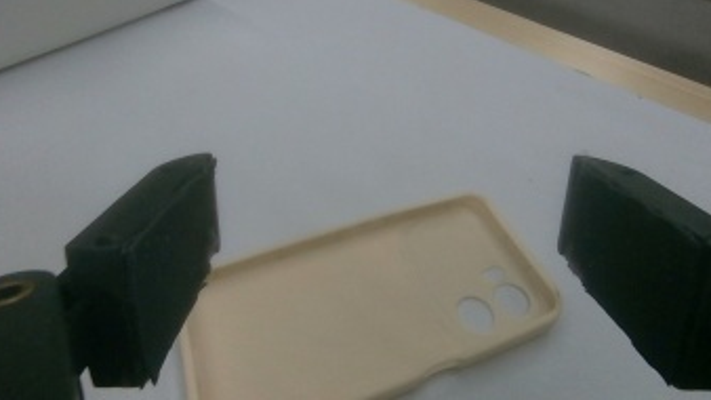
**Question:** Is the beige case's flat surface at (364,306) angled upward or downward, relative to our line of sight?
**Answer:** up

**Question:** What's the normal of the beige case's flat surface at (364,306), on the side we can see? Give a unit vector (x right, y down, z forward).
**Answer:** (0.06, -0.63, -0.77)

